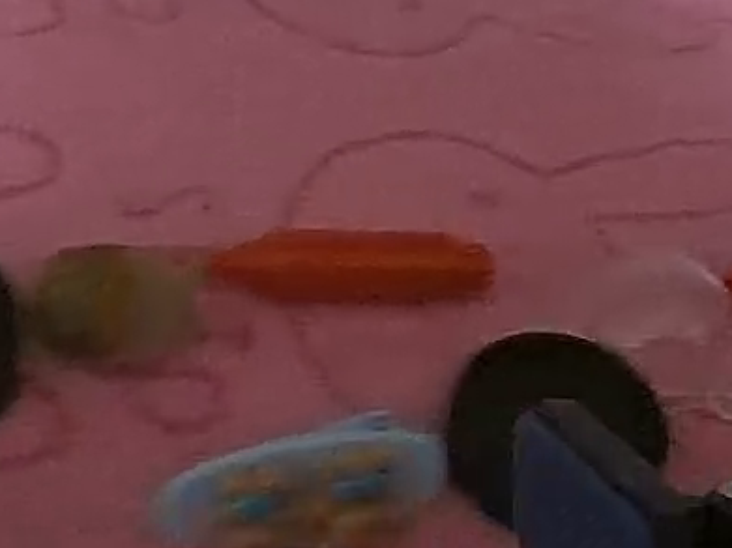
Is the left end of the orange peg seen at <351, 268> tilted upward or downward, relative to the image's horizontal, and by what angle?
up by 1 degree

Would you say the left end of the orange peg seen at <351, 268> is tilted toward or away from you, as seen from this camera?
toward

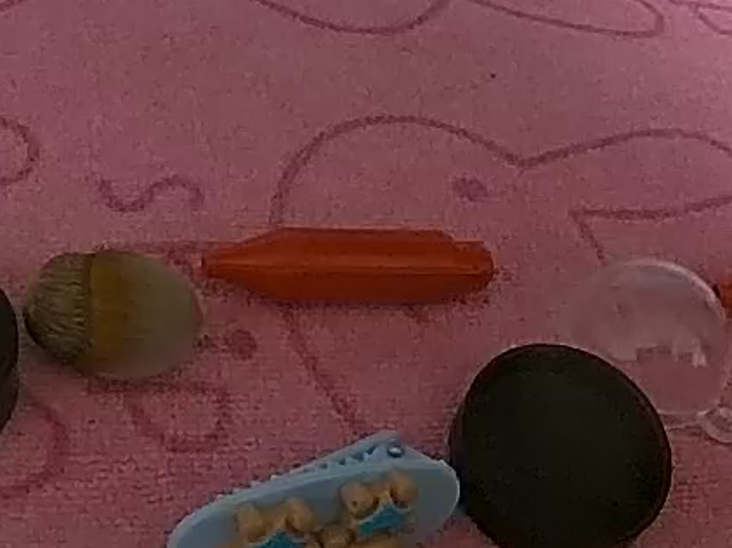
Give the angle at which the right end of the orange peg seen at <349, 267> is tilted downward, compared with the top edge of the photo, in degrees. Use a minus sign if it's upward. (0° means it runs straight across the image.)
1

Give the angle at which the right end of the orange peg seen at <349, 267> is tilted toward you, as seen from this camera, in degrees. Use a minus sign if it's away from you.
-17

